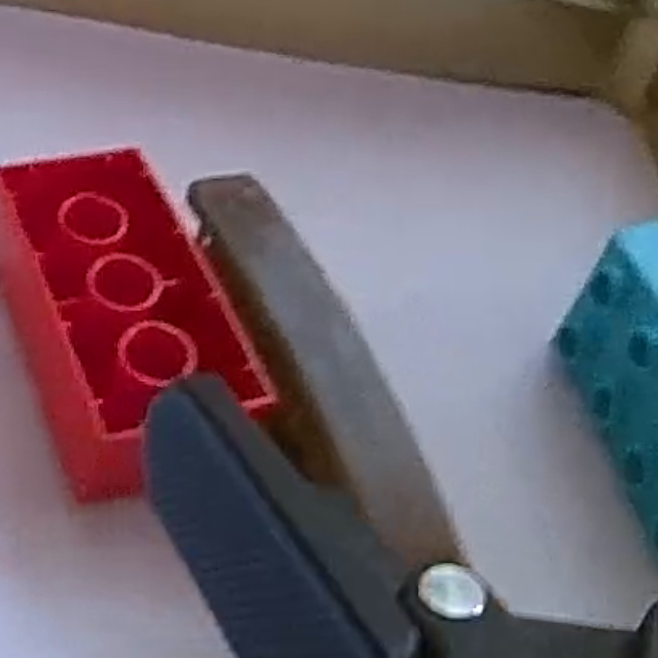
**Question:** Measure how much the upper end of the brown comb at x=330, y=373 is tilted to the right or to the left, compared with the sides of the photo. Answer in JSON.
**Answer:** {"direction": "left", "degrees": 28}

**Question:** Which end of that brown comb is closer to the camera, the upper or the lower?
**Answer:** the lower end

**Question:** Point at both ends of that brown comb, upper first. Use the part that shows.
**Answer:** x=211, y=171 and x=433, y=580

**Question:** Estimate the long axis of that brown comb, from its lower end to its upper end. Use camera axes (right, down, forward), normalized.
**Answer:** x=-0.48, y=-0.75, z=0.45

